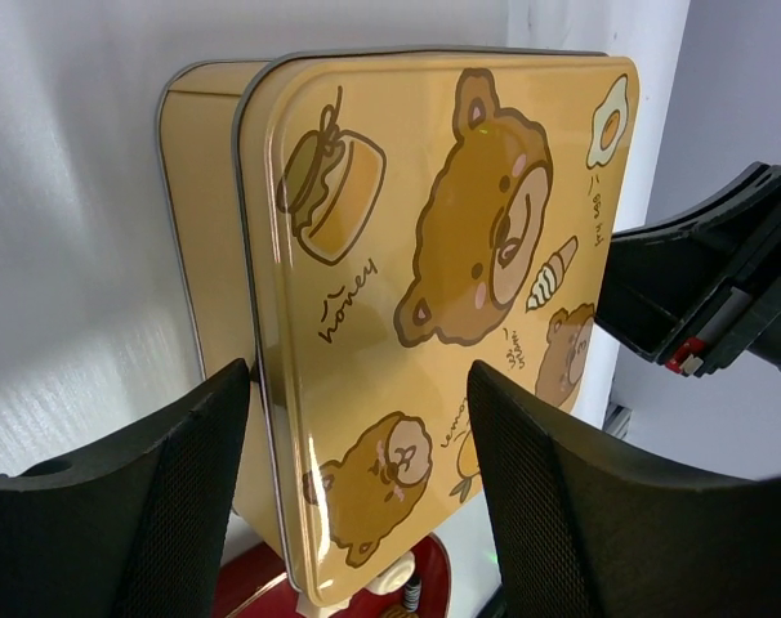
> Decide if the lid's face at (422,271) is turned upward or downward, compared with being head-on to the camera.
Downward
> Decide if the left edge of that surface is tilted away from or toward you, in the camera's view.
Toward me
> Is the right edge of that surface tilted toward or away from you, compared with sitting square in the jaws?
Away from me
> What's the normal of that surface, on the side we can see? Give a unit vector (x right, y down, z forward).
x=0.69, y=0.32, z=-0.65
